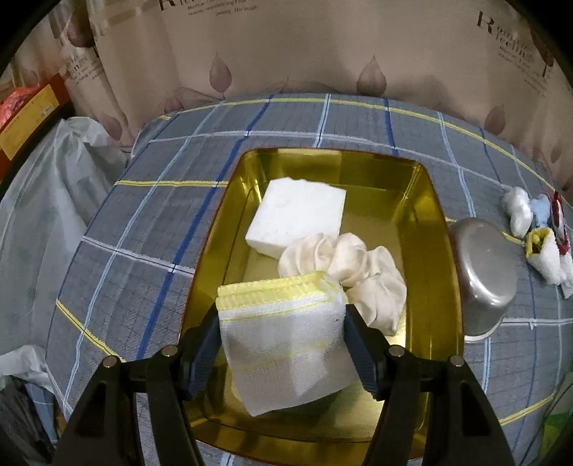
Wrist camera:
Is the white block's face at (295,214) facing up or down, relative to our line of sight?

Up.

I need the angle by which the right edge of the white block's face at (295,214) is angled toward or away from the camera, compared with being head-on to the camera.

Toward by 5°.

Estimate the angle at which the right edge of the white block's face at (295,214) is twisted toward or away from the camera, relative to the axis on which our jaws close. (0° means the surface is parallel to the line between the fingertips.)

Toward by 8°.

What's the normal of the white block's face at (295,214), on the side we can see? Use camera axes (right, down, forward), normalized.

(-0.11, -0.51, -0.85)

